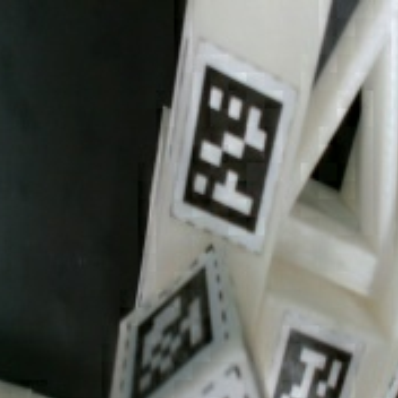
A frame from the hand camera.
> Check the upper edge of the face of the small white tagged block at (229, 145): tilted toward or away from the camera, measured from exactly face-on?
toward
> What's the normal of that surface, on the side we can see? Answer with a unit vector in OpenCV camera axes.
(0.07, 0.31, -0.95)
